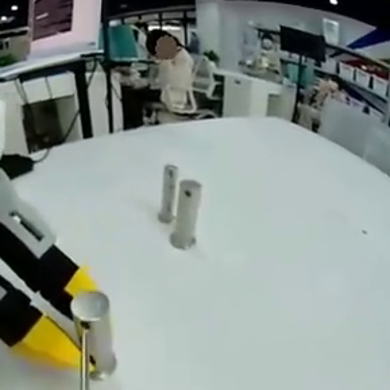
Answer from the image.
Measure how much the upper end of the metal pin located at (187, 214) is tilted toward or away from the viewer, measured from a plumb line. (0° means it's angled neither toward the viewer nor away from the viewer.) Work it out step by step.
Ends: upper (192, 180); lower (181, 249)
Axis, lower to upper (right, down, forward): x=0.15, y=-0.88, z=-0.44
Up: x=0.14, y=-0.88, z=-0.45
Result: 1 degree away
